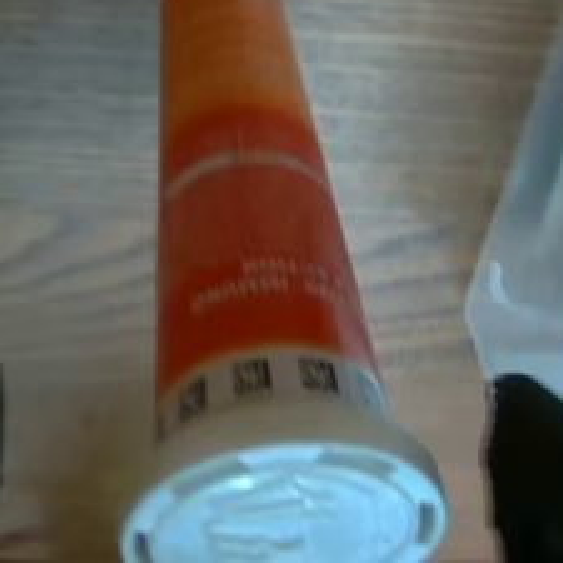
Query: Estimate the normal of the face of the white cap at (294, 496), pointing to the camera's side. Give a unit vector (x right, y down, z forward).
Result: x=0.13, y=0.63, z=-0.76
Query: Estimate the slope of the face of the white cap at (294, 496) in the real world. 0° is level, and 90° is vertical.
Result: 5 degrees
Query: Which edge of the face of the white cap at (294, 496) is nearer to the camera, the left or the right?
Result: The left edge
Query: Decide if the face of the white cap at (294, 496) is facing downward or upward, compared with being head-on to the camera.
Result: Downward
